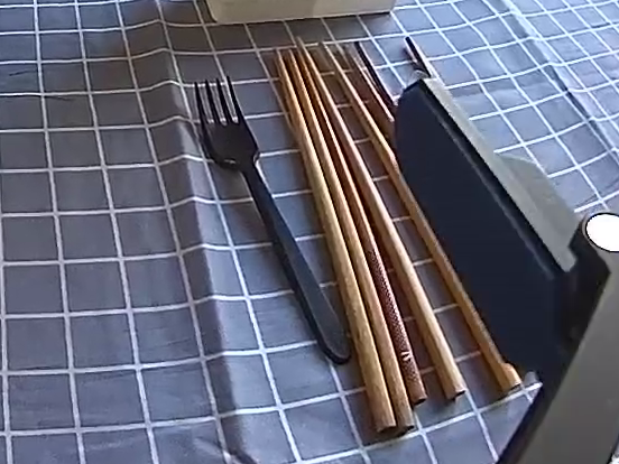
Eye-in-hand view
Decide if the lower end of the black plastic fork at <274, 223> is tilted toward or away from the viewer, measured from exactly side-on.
Toward.
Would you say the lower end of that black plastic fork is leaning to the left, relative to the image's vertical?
No.
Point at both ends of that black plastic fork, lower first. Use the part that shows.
<345, 363> and <202, 81>
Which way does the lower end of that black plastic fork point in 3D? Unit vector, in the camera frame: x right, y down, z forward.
[0.43, 0.80, -0.42]
